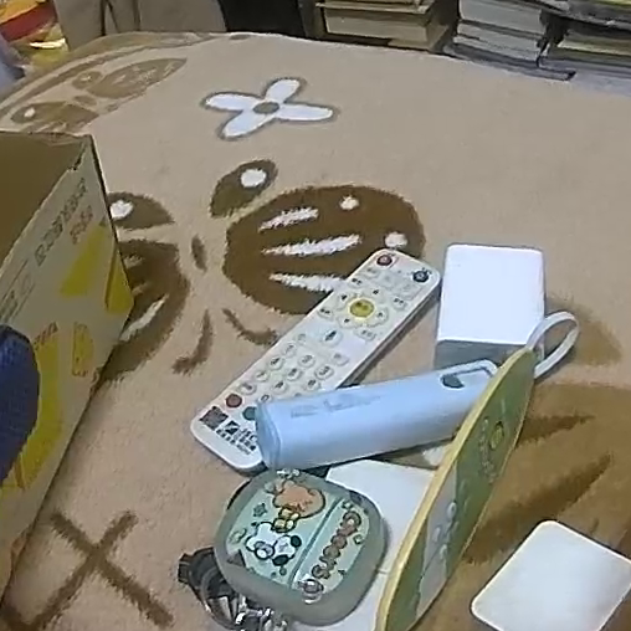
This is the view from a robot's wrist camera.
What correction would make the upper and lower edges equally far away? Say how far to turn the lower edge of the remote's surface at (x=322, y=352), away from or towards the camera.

Turn it 39 degrees away from the camera

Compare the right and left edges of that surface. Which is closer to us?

Right

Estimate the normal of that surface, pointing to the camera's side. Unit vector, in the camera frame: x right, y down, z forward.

(-0.14, -0.67, -0.73)

